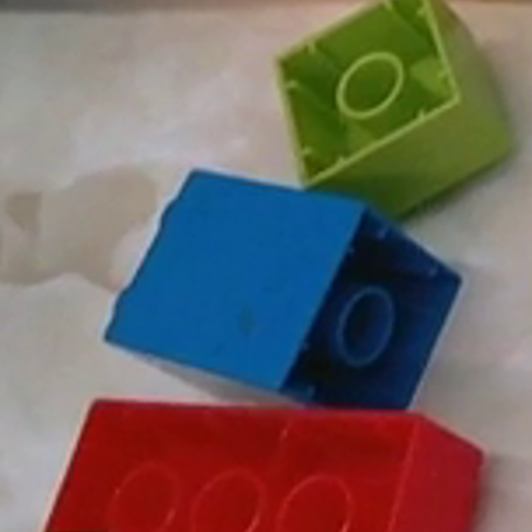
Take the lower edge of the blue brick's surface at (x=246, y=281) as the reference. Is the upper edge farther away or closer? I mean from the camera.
Farther away
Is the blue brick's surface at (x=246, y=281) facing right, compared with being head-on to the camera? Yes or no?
No
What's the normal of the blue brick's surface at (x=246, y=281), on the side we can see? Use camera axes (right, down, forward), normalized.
[-0.58, -0.39, -0.71]
